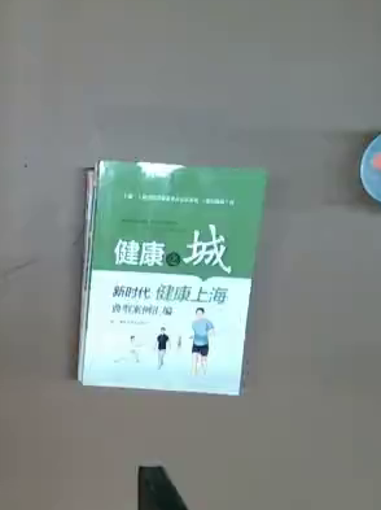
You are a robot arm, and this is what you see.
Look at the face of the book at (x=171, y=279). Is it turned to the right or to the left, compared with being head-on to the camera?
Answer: To the right
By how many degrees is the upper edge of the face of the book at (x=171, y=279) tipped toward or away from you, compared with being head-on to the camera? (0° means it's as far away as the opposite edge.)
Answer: Toward me by 8 degrees
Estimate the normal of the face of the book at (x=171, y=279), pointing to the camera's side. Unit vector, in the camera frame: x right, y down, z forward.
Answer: (0.31, 0.08, -0.95)
